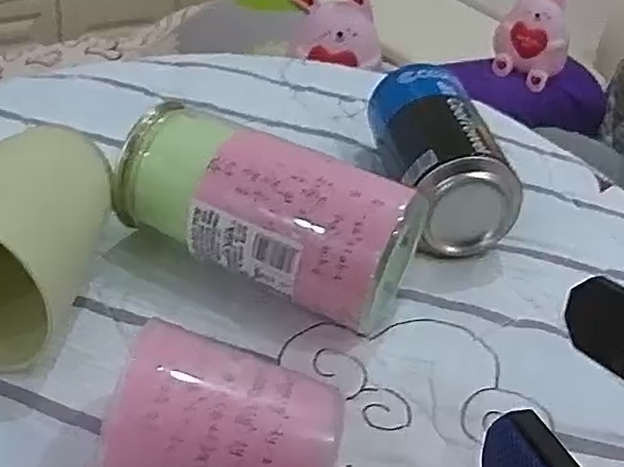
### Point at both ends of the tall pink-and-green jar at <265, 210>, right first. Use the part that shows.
<406, 275> and <123, 147>

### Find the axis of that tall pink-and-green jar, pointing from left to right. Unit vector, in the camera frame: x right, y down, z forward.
x=0.88, y=0.40, z=-0.27

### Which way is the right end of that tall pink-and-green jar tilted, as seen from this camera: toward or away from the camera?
toward the camera

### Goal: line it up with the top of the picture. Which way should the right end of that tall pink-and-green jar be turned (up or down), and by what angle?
turn it up by 24°

